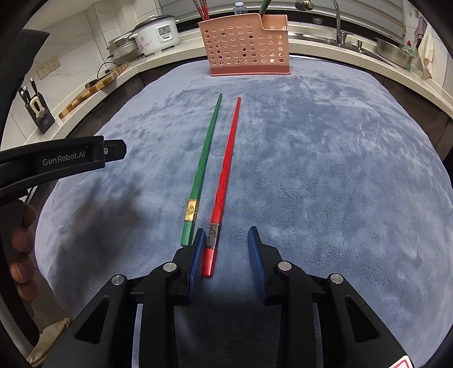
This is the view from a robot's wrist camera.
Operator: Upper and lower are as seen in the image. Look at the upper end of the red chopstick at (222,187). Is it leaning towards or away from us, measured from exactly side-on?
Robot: Away.
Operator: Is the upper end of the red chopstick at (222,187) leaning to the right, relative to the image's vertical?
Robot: Yep.
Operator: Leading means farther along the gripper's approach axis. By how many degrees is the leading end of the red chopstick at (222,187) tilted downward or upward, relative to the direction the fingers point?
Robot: 41° up.
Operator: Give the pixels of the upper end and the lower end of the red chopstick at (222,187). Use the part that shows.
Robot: (239,97) and (206,277)
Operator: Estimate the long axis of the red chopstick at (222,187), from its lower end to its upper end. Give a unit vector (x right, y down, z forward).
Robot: x=0.14, y=-0.80, z=0.59
